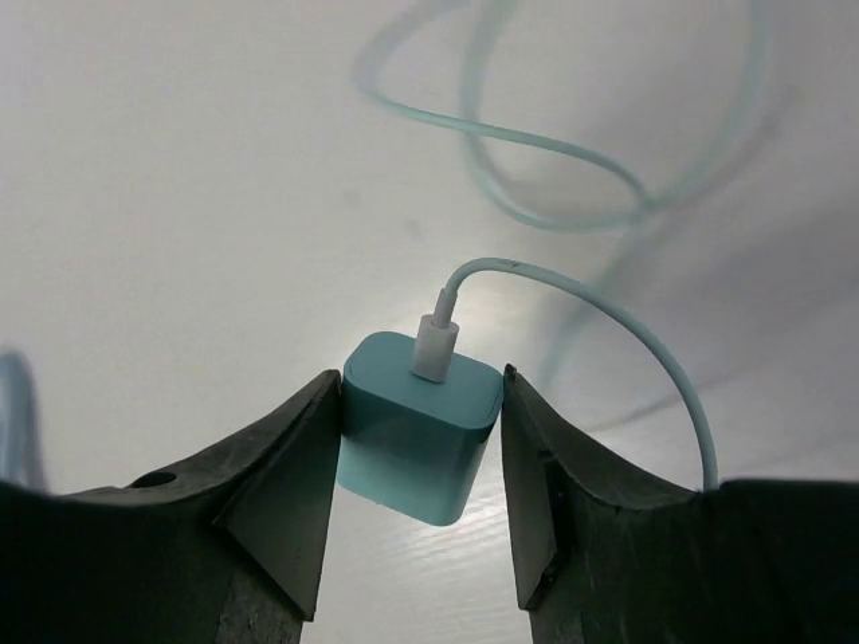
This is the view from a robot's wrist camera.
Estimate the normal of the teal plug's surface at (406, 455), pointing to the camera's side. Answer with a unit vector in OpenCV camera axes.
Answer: [-0.26, 0.48, -0.84]
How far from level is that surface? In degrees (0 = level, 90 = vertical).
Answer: 23°
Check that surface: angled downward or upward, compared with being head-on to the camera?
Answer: downward
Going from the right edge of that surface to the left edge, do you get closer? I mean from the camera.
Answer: no
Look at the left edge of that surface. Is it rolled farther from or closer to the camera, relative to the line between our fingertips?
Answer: farther from the camera
